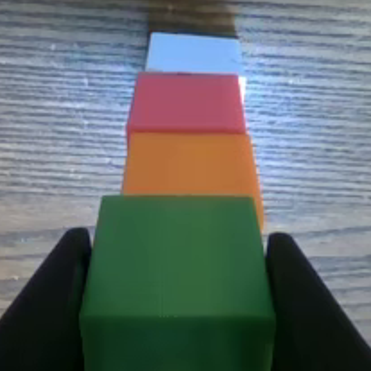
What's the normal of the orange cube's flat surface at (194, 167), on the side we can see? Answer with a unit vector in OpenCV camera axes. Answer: x=0.01, y=-0.74, z=-0.67
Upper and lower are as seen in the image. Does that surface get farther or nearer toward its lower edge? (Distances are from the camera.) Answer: nearer
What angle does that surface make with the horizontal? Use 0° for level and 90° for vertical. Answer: 83°
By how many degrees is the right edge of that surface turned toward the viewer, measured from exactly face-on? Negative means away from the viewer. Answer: -1
